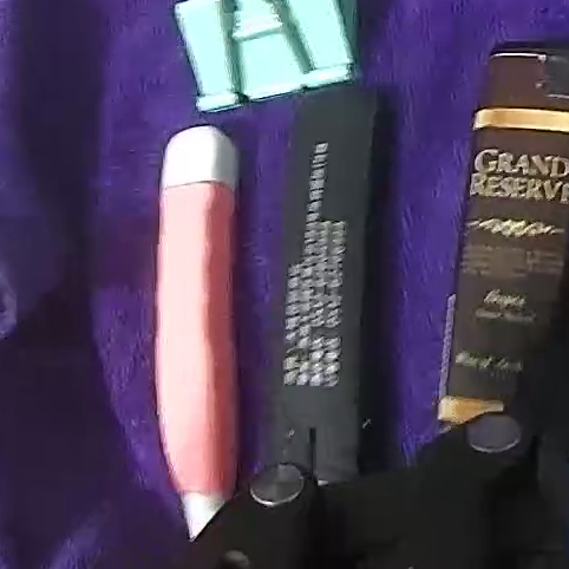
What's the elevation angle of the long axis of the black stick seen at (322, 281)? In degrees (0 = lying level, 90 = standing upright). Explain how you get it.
Ends: upper (339, 79); lower (326, 482)
Axis, lower to upper (right, down, forward): (0.08, -0.97, 0.22)
Up: (-0.47, -0.21, -0.86)
Result: 1°
